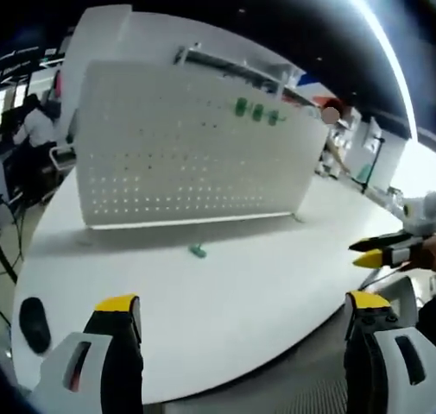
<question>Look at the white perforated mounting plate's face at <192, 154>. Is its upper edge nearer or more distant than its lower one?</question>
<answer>Nearer</answer>
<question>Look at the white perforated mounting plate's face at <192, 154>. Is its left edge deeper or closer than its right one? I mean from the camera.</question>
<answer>Closer</answer>
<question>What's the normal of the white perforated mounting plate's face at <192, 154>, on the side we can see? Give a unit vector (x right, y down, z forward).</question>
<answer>(0.41, 0.52, -0.75)</answer>
